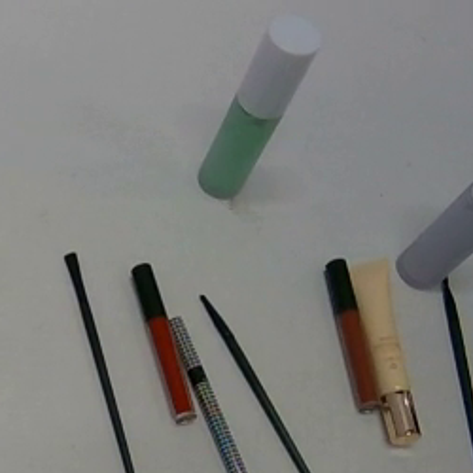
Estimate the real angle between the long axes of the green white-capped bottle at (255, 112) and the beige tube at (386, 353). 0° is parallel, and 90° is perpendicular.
89 deg
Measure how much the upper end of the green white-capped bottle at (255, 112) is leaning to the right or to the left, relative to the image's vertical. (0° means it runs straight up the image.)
right by 28 deg
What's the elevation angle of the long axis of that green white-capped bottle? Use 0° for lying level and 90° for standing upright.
89 deg
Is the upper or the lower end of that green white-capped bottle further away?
lower
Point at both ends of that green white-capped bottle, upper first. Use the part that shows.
(305, 19) and (212, 195)
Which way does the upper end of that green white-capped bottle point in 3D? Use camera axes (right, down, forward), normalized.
(0.35, -0.59, -0.73)
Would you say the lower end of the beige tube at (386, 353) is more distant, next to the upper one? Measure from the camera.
no
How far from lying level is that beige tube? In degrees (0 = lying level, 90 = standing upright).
2 deg
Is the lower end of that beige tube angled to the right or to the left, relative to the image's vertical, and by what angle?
right by 12 deg
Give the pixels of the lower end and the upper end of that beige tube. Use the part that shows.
(406, 445) and (366, 261)
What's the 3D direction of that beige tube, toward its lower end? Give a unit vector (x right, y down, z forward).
(0.14, 0.79, -0.59)
